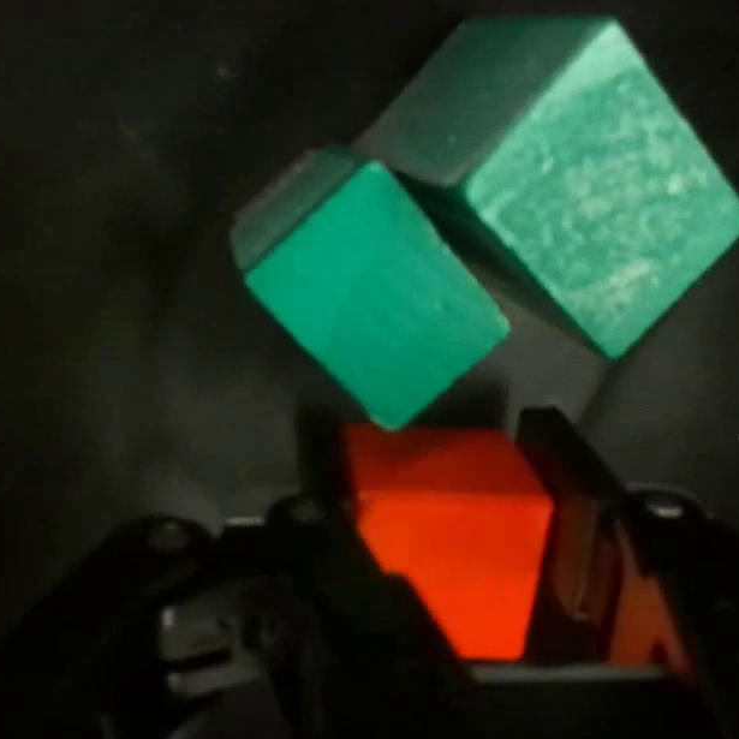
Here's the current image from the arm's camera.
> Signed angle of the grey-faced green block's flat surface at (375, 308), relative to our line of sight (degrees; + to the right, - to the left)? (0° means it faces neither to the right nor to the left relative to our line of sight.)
15
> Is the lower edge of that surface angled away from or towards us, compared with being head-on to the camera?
away from us
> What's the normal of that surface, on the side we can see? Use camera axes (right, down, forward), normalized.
(0.25, 0.22, -0.94)
